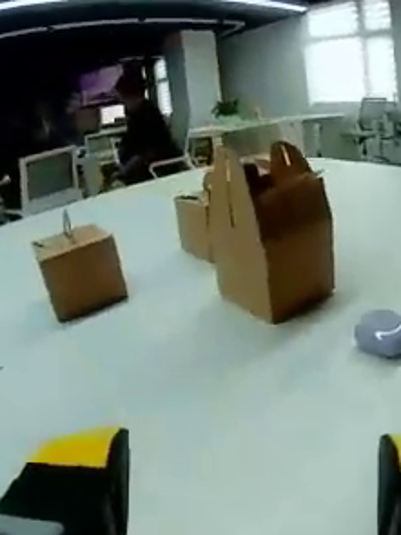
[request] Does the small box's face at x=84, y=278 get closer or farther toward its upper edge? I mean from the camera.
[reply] Closer.
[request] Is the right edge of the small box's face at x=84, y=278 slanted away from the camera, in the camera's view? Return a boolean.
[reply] True
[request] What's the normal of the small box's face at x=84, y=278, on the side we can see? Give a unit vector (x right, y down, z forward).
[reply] [0.52, 0.26, -0.82]
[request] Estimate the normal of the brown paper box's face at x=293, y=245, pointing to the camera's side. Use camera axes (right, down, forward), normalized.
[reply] [0.49, 0.23, -0.84]
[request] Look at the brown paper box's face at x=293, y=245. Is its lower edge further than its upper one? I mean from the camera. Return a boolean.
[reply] True
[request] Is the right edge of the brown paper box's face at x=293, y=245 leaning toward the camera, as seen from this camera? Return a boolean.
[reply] False
